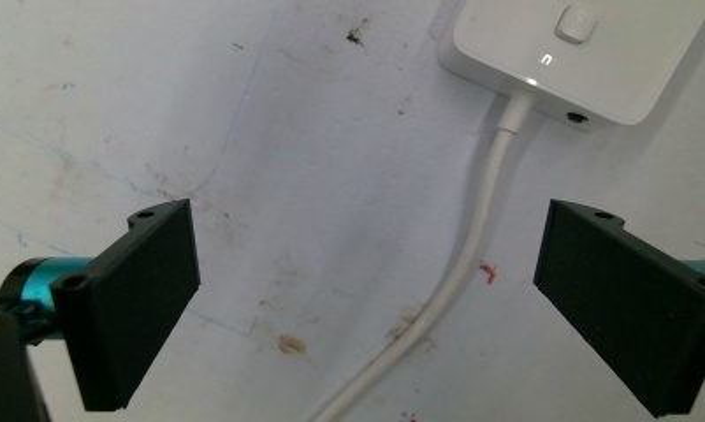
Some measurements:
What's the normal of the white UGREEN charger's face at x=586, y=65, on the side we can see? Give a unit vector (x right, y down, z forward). (-0.03, 0.14, -0.99)
